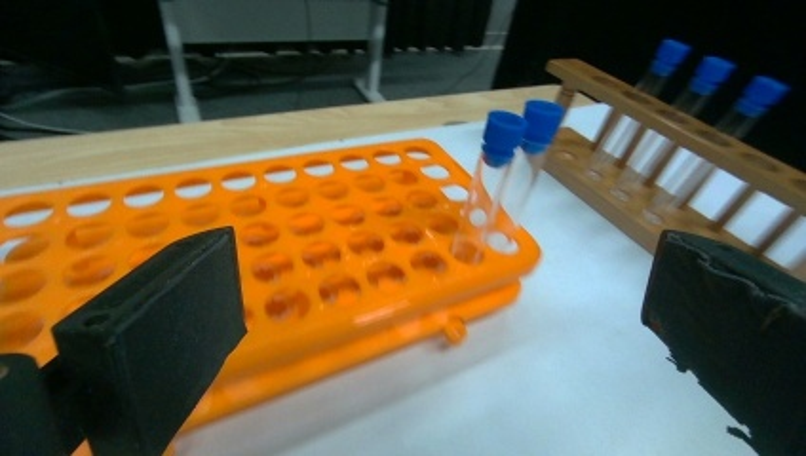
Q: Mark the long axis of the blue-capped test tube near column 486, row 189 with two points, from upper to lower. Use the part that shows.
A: column 509, row 112 and column 464, row 262
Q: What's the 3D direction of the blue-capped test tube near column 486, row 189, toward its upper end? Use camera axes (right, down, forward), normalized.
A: x=0.11, y=-0.76, z=-0.65
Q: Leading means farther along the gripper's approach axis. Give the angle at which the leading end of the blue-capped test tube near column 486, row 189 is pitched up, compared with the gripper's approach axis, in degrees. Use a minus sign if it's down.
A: -67
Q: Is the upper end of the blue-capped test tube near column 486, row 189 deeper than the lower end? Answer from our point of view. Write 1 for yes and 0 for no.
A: 0
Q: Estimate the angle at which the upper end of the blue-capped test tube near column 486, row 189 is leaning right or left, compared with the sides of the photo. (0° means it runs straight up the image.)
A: 17° right
